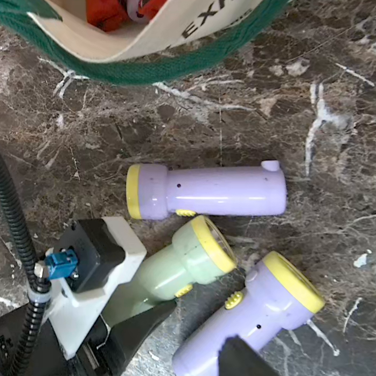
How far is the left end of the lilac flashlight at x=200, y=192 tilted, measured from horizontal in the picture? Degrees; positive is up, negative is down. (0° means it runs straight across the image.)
0
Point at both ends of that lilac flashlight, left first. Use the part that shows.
x=126, y=192 and x=286, y=192
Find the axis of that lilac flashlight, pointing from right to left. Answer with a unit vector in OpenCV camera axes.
x=-1.00, y=0.02, z=0.02
